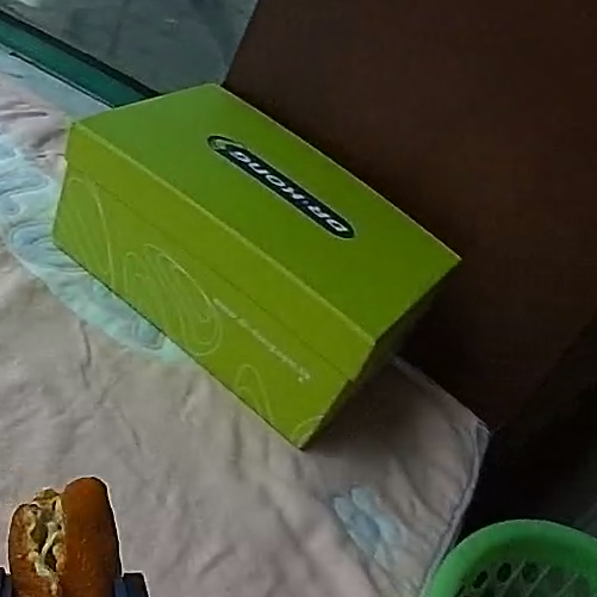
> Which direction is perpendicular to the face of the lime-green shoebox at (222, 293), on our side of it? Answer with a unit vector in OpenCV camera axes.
(-0.50, 0.34, -0.80)
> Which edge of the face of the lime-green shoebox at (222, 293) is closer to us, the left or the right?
The right edge
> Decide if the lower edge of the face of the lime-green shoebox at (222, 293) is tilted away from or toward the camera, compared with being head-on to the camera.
Away from the camera
